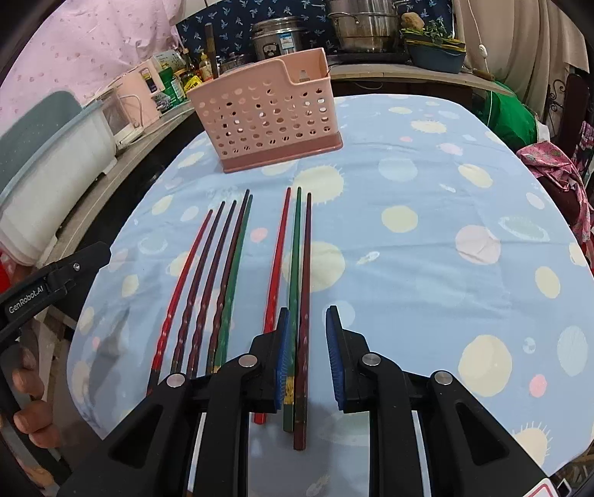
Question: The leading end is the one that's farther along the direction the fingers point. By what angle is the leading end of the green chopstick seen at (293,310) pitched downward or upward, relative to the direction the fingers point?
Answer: up by 38 degrees

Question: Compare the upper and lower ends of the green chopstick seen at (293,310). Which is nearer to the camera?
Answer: lower

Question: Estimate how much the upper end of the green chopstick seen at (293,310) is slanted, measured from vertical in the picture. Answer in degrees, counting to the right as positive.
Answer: 2

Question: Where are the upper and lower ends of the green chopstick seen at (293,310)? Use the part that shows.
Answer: (299,187) and (289,432)

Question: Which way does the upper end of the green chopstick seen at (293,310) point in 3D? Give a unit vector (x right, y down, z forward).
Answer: x=0.04, y=-0.77, z=0.63

